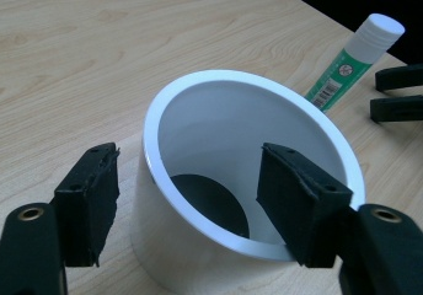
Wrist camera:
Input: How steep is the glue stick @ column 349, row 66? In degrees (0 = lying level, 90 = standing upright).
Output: 89°
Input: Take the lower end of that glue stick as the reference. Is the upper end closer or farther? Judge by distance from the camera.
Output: closer
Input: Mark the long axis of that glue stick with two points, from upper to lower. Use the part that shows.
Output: column 392, row 18 and column 315, row 105
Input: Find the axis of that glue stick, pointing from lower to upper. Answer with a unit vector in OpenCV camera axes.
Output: (0.32, -0.58, -0.75)
